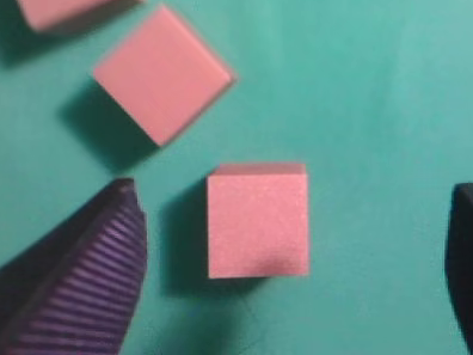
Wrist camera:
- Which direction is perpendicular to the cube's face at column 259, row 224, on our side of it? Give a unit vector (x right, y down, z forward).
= [-0.12, 0.22, -0.97]
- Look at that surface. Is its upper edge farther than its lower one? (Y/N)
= N
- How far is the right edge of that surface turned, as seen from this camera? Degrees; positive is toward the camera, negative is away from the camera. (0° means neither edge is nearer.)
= 5
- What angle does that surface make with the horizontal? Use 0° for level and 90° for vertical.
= 2°
